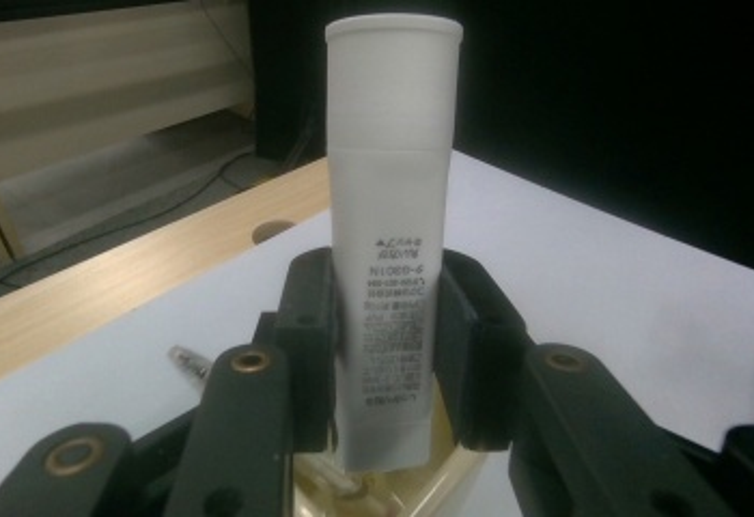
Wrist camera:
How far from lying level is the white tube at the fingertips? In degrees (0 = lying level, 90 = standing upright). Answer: 66 degrees
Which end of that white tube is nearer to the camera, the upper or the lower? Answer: the upper end
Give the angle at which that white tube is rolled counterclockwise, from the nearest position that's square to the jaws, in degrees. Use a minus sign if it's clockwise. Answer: 0
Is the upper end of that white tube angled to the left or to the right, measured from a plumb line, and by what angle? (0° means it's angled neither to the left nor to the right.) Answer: to the left by 8 degrees
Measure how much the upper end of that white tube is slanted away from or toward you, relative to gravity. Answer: away from me by 23 degrees
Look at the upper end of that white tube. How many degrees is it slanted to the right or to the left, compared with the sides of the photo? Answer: to the right by 2 degrees
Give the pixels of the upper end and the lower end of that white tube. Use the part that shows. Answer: (394, 15) and (380, 472)
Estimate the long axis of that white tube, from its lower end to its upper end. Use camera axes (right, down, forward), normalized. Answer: [0.02, -0.96, -0.27]
